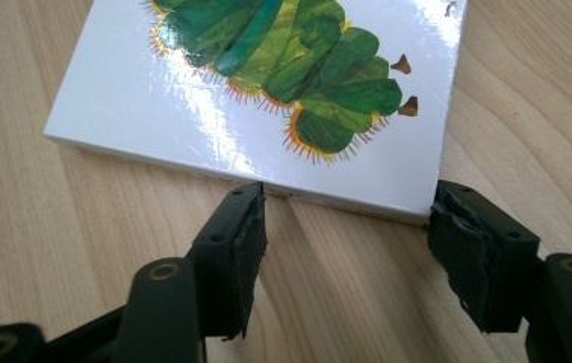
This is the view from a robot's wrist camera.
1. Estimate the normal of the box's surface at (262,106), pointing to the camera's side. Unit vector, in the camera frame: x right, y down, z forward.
x=-0.18, y=-0.24, z=-0.95
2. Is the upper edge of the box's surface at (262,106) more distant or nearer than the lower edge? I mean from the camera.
More distant
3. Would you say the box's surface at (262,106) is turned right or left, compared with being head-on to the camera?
Left
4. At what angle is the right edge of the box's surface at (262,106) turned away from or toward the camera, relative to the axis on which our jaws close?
Toward by 5 deg
